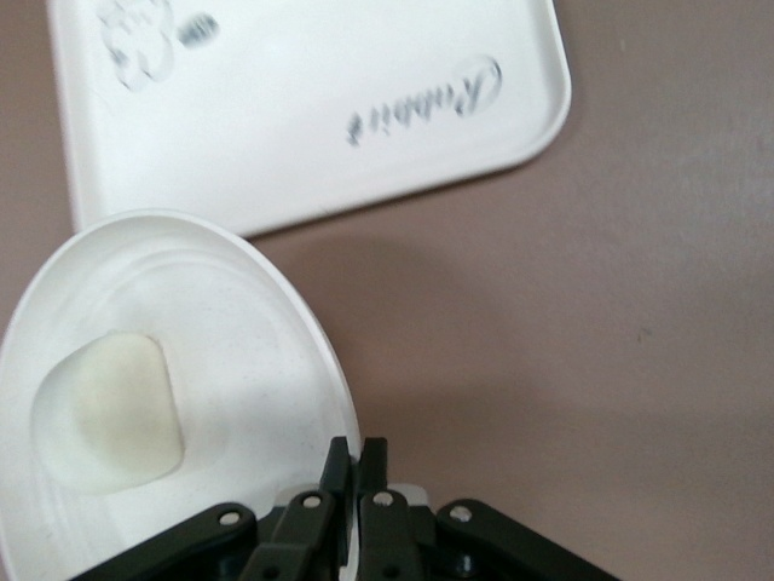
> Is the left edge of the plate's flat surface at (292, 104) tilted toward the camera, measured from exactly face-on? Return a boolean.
False
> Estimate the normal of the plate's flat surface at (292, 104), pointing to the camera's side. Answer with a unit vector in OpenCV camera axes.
[-0.29, -0.04, -0.96]
